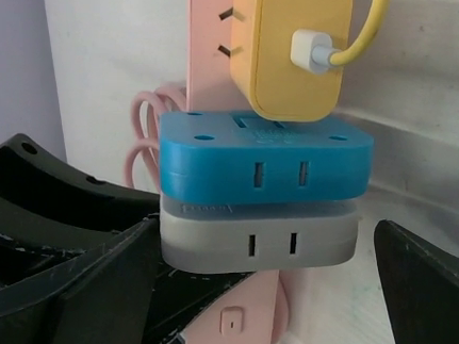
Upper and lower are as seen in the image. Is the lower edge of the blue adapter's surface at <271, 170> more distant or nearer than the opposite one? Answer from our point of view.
More distant.
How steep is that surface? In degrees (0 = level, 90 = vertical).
62°.
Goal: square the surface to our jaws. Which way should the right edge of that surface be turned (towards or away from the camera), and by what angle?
Turn it towards the camera by 12°.
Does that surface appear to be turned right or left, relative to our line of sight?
Right.
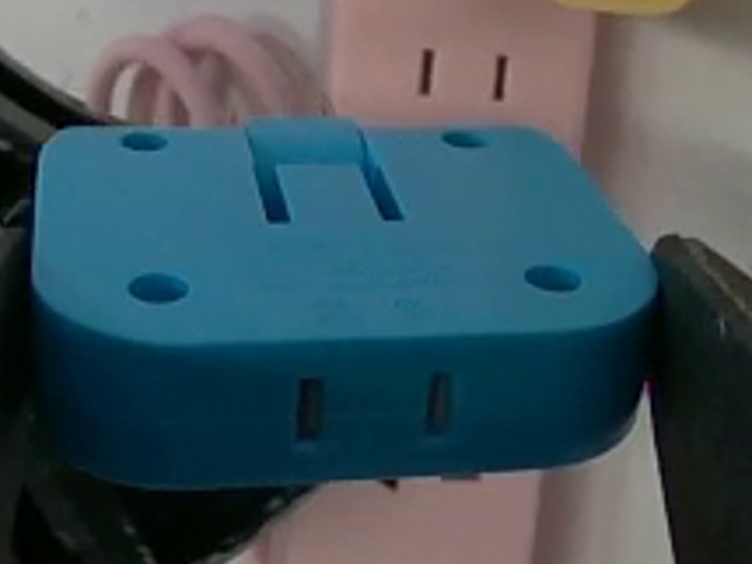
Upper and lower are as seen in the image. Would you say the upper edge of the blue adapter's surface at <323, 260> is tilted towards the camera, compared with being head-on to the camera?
No.
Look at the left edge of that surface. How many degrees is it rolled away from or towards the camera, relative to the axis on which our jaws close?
Towards by 4°.
